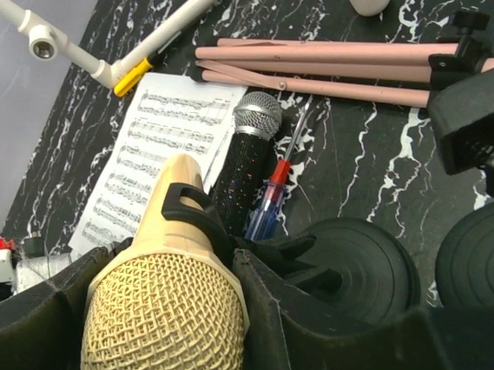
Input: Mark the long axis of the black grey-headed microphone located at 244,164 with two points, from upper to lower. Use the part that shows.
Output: 263,92 and 225,232
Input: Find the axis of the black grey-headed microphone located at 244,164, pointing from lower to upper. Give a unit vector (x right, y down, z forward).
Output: (0.25, -0.96, 0.14)
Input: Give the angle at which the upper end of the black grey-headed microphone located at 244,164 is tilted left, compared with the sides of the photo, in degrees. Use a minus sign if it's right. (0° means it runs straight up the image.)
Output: -15
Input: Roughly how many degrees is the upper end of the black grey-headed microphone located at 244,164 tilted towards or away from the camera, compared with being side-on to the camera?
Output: 12° away from the camera
